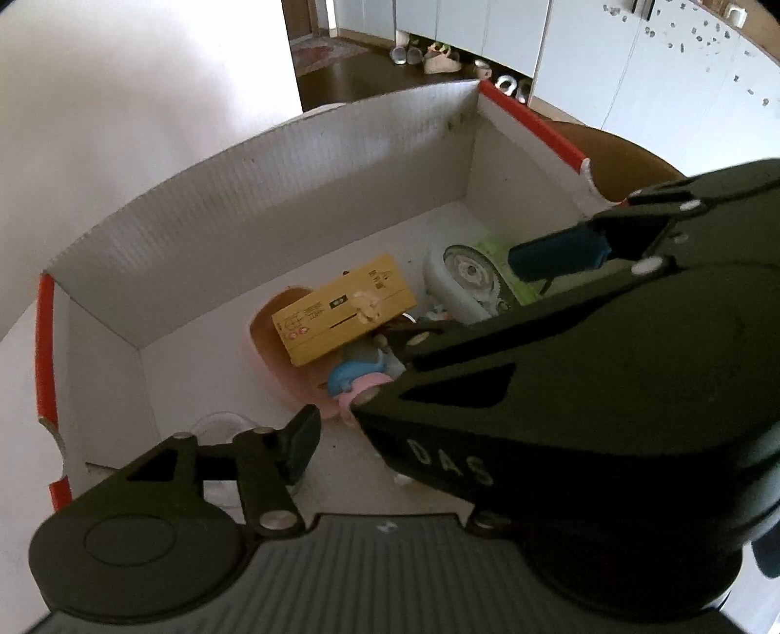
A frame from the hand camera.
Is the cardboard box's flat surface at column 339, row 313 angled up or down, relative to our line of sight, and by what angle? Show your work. Normal (right, down, forward): (0.08, -0.10, -0.99)
Result: Up by 6 degrees
